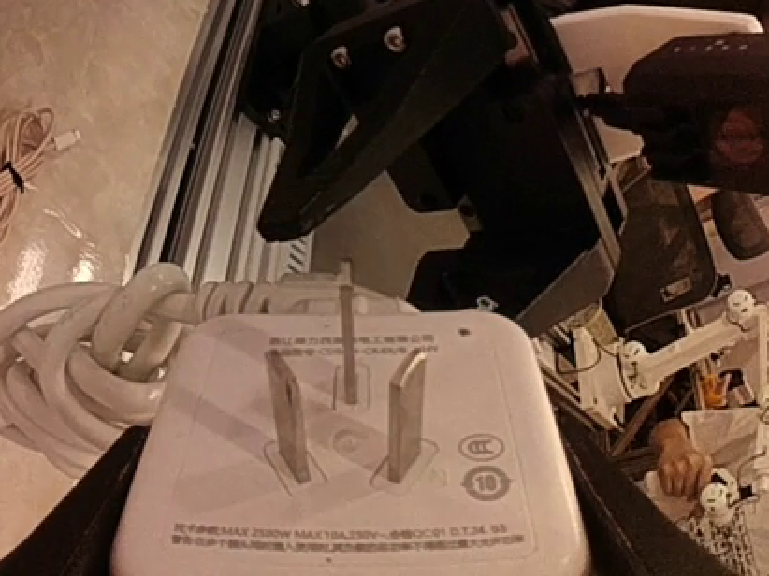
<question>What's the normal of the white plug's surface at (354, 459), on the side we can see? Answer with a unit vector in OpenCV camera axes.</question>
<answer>[-0.01, -0.77, -0.63]</answer>
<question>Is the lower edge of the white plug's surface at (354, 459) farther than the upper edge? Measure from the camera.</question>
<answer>no</answer>
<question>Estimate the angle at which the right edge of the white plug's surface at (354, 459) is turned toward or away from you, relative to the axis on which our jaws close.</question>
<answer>toward me by 1°</answer>
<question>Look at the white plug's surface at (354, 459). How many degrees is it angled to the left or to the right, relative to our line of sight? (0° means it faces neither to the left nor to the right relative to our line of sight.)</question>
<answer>to the left by 2°</answer>
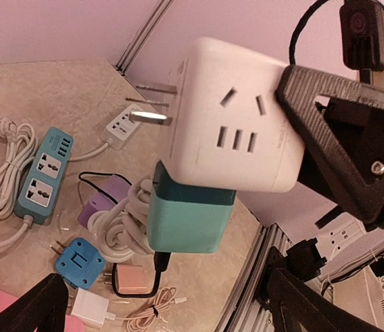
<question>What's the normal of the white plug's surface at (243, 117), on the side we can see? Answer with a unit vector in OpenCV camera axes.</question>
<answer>[0.21, 0.29, -0.93]</answer>
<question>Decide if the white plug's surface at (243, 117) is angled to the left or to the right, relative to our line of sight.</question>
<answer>to the right</answer>
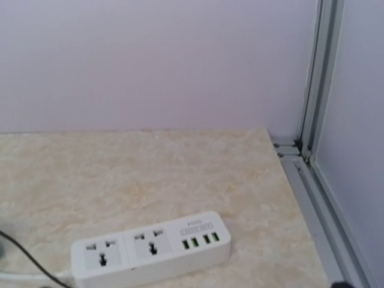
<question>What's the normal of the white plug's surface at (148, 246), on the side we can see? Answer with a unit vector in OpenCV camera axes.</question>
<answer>[-0.01, -0.84, -0.54]</answer>
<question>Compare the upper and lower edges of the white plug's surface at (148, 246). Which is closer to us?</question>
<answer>the lower edge</answer>
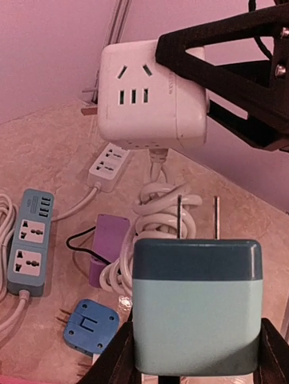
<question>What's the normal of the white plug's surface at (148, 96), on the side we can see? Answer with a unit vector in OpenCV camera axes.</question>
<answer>[-0.25, 0.06, -0.97]</answer>
